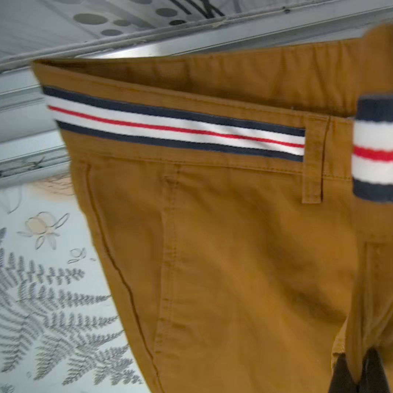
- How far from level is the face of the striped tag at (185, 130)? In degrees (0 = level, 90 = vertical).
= 8 degrees.
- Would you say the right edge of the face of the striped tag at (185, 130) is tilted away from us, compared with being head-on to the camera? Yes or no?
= No.
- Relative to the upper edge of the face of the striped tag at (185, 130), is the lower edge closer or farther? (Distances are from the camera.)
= Farther.
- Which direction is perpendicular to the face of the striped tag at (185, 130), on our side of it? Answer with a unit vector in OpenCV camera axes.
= x=-0.43, y=0.35, z=-0.83
